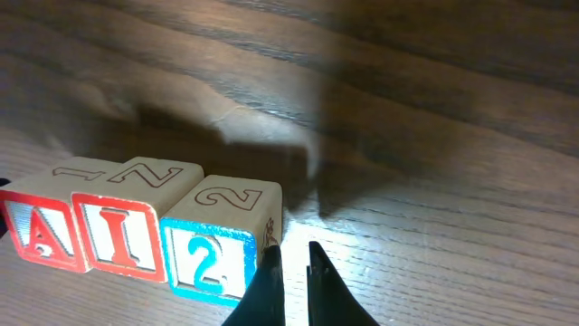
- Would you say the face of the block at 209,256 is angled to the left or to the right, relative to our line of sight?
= left
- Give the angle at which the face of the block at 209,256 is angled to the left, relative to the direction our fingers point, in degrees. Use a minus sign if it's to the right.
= 11
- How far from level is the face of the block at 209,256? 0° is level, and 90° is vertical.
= 2°
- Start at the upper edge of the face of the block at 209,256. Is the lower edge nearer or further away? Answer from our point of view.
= further away
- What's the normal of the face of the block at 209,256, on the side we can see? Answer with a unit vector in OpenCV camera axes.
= (-0.19, 0.33, -0.92)
